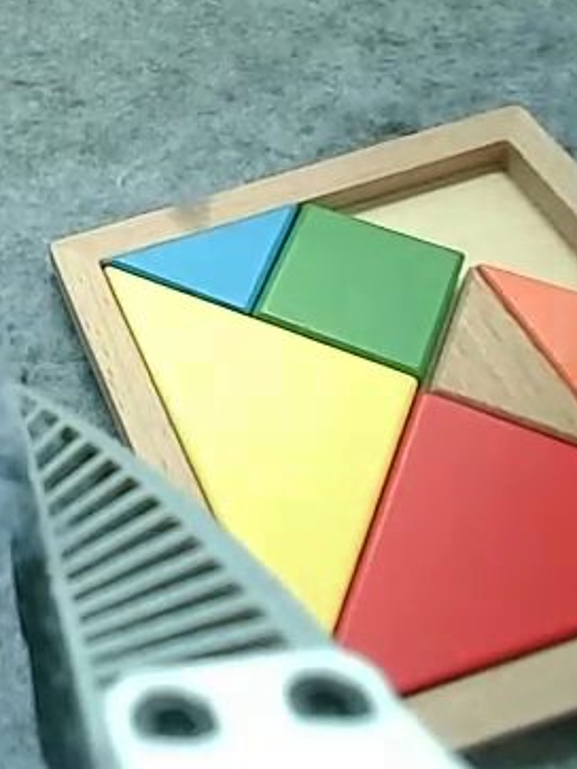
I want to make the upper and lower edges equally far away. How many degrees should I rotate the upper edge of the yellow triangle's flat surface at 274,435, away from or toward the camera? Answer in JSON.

{"turn": "toward", "degrees": 28}

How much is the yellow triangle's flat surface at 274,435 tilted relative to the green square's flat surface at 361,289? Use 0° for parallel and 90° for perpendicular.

0 degrees

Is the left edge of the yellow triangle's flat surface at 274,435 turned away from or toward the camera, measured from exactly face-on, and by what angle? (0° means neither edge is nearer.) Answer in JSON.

{"direction": "toward", "degrees": 8}

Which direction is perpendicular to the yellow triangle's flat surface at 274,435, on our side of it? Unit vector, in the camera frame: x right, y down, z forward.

[0.13, -0.50, -0.85]

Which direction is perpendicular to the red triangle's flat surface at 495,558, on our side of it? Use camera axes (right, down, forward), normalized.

[0.15, -0.49, -0.86]

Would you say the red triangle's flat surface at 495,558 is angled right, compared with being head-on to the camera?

yes

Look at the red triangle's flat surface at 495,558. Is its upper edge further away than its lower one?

yes

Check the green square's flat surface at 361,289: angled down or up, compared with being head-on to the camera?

up

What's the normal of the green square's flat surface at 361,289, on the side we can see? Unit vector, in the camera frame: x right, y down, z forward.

[0.14, -0.50, -0.85]

